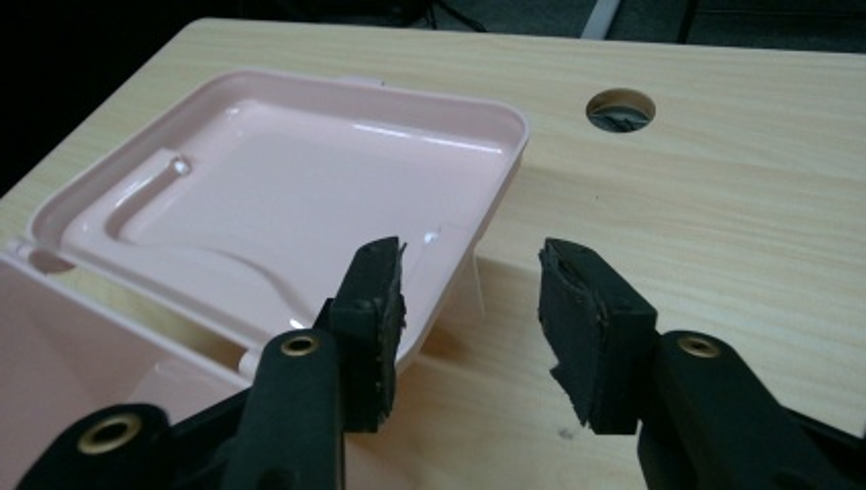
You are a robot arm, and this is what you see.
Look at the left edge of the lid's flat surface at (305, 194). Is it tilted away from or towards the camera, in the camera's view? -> away
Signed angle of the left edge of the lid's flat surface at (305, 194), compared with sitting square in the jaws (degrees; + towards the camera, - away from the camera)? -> -8
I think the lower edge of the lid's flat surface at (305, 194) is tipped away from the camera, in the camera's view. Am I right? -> no
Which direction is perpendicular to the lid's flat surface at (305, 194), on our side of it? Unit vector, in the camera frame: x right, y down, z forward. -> [-0.13, -0.60, -0.79]
